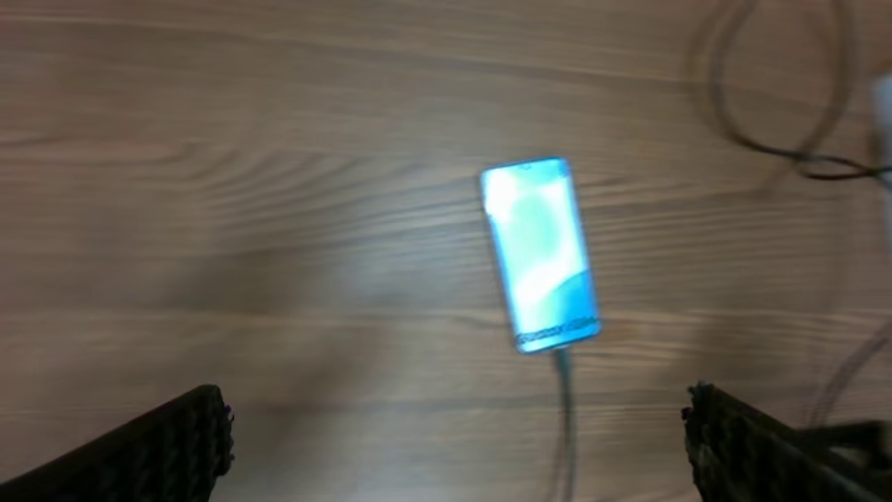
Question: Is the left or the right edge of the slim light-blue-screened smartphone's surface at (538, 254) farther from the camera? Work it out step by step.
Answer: Normal (right, down, forward): [0.20, -0.04, -0.98]
Result: the right edge

